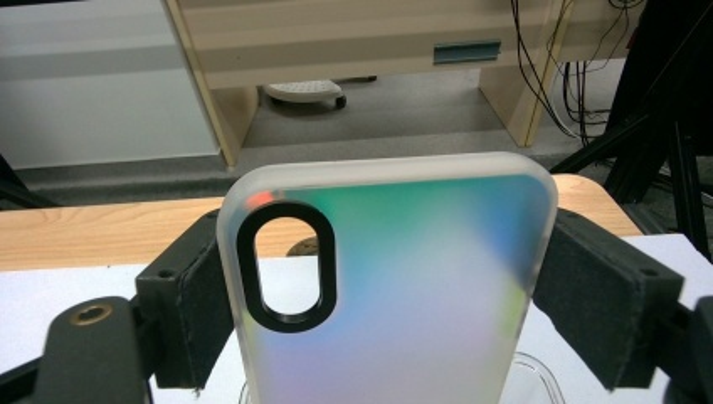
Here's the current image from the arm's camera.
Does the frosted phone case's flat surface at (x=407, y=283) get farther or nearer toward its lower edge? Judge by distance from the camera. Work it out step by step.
Normal (right, down, forward): (0.14, 0.44, -0.89)
Result: Farther.
